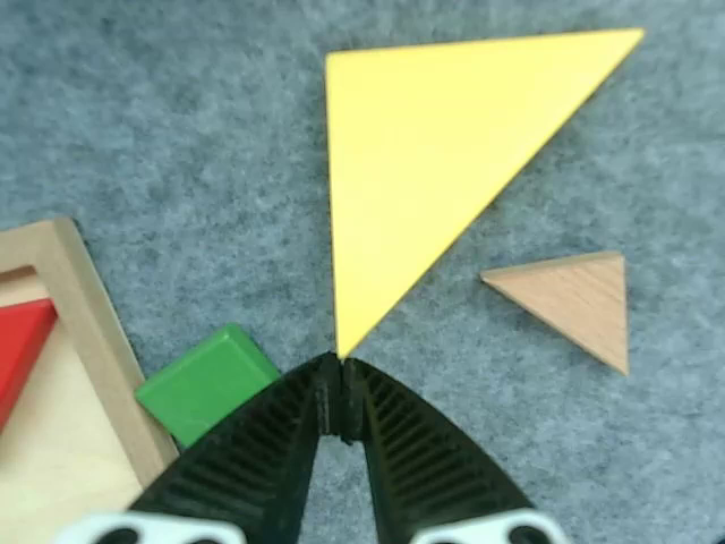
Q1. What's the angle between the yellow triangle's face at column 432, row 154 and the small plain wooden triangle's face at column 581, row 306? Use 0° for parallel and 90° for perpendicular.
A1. 7°.

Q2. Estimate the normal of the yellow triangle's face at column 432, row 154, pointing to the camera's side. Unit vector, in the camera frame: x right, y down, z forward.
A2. [-0.08, 0.20, -0.98]

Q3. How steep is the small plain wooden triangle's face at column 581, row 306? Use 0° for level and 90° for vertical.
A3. 1°.

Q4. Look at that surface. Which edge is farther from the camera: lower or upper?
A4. The lower edge.

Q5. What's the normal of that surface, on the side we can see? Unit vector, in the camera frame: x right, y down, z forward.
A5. [-0.09, 0.32, -0.94]

